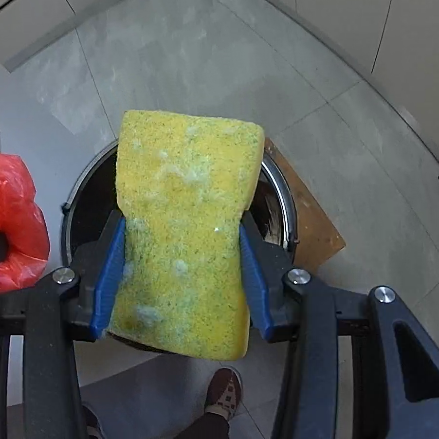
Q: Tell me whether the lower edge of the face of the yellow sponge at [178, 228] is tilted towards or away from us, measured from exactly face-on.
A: Towards.
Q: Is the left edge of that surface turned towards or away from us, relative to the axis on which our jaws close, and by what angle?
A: 8 deg away.
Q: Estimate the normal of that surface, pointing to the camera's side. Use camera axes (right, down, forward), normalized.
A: (0.00, -0.18, -0.98)
